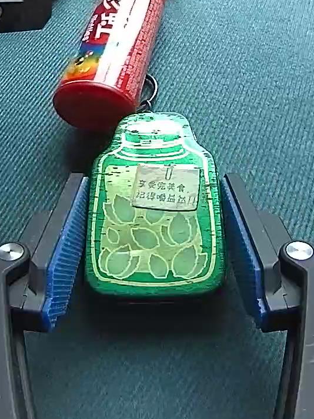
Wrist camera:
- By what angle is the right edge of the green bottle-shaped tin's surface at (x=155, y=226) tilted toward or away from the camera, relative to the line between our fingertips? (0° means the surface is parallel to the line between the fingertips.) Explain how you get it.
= Normal (right, down, forward): x=-0.06, y=-0.36, z=-0.93
Line between the fingertips: x=1.00, y=0.00, z=0.00
Result: toward by 4 degrees
